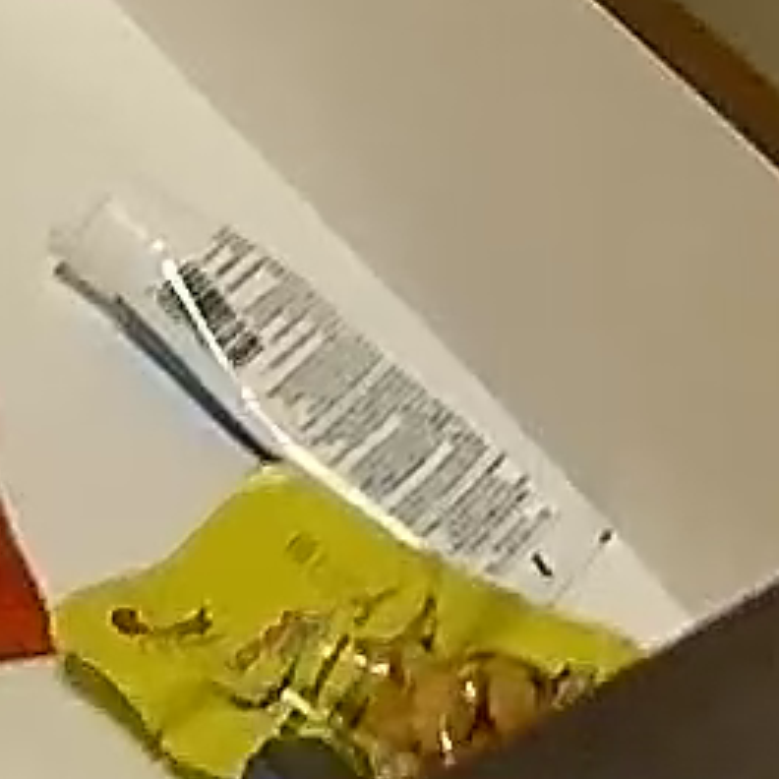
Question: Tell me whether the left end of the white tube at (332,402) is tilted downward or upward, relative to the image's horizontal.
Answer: up

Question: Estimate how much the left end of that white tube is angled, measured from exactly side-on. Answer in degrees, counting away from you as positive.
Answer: 5

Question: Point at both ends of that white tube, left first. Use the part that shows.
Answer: (72,212) and (589,593)

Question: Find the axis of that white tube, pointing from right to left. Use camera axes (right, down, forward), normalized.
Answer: (-0.81, -0.59, 0.07)

